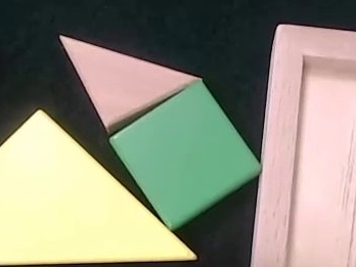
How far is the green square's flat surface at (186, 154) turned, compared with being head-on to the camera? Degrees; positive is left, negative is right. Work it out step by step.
Normal (right, down, forward): (-0.04, -0.35, -0.93)
Result: 1

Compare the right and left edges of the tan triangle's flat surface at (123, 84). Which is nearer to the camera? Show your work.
Normal (right, down, forward): (-0.07, -0.41, -0.91)
Result: the right edge

